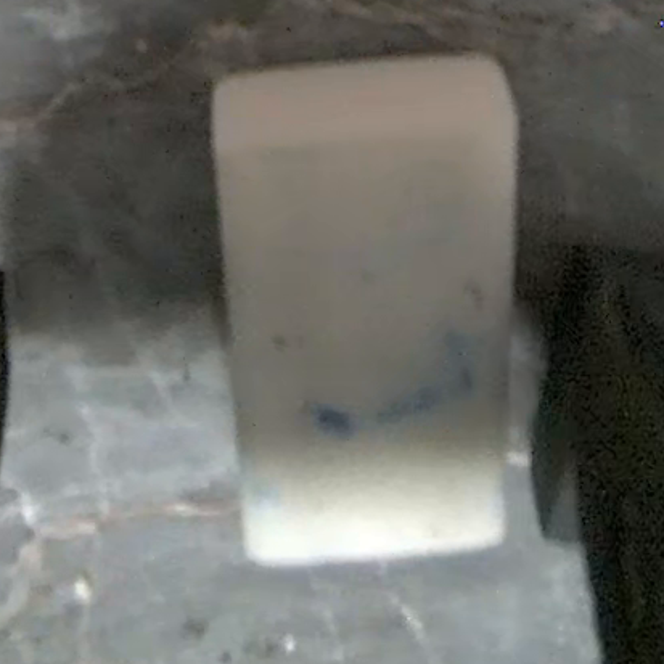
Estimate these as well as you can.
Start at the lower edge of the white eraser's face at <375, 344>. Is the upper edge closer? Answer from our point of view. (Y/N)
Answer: Y
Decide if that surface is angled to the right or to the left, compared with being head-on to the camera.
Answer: Right
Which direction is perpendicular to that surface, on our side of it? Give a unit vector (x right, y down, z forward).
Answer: x=0.10, y=0.67, z=-0.73
